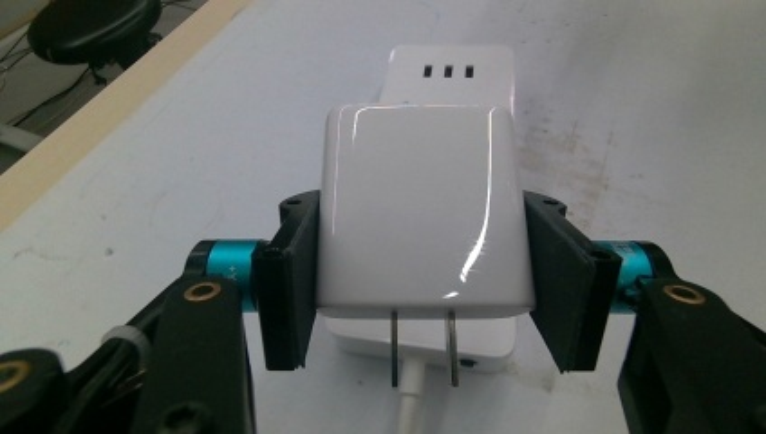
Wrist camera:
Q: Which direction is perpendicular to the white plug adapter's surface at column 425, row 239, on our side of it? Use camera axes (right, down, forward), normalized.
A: [-0.11, -0.21, -0.97]
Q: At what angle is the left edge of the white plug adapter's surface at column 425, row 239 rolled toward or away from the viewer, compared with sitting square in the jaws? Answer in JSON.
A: {"direction": "away", "degrees": 6}
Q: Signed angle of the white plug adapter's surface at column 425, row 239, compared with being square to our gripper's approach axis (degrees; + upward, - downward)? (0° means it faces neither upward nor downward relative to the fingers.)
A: 30
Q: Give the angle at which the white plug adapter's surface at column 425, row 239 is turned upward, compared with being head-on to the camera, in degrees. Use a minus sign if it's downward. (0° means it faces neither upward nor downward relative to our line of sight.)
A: 9
